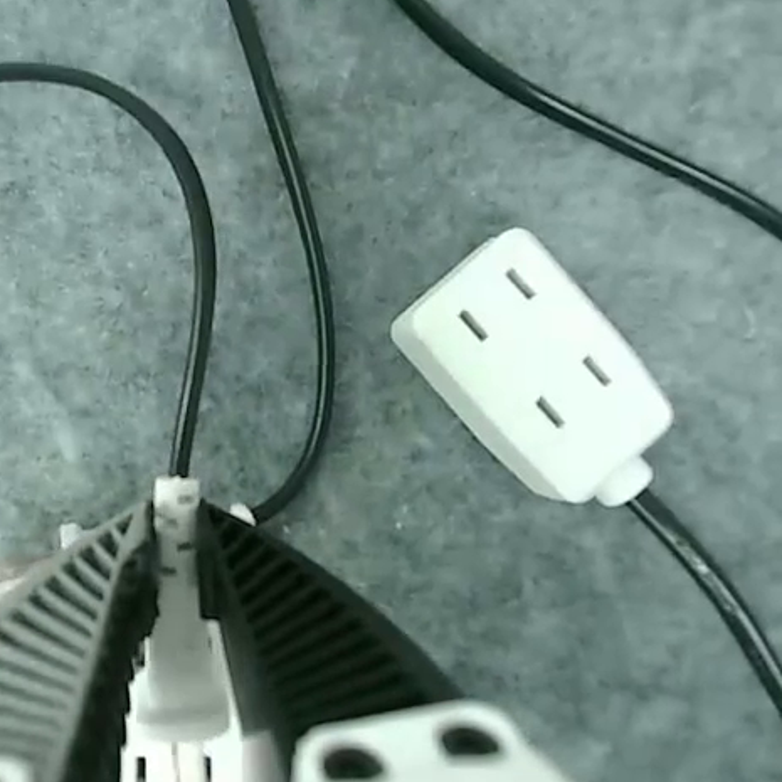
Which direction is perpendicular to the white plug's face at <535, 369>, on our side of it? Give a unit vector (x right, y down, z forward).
[0.22, -0.02, -0.98]
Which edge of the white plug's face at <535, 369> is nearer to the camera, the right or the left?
the left edge
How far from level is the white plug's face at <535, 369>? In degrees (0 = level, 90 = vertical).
4°
